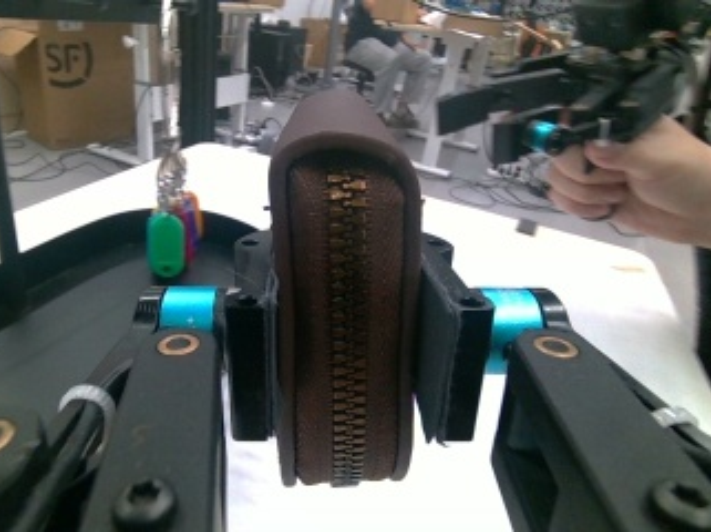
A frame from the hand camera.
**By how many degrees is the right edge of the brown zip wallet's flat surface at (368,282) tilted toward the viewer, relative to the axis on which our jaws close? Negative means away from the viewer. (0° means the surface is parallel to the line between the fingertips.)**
-1

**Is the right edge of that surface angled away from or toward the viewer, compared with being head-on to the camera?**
away

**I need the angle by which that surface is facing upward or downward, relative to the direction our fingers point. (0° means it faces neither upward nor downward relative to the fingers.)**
up by 2 degrees

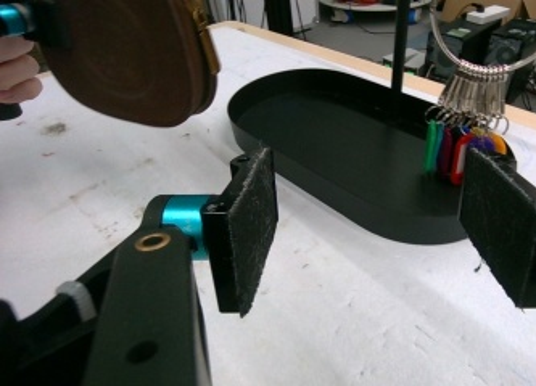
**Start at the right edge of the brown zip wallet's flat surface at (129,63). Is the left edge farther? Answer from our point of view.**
yes

